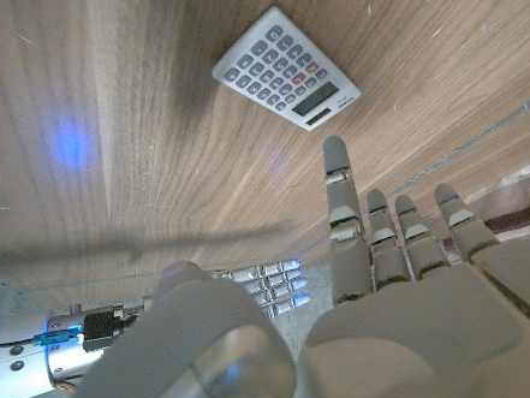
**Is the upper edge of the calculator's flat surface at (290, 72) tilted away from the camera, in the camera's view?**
no

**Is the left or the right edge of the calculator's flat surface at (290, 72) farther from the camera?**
the right edge

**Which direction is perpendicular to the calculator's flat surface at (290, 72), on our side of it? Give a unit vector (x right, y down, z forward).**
x=0.13, y=0.91, z=-0.39

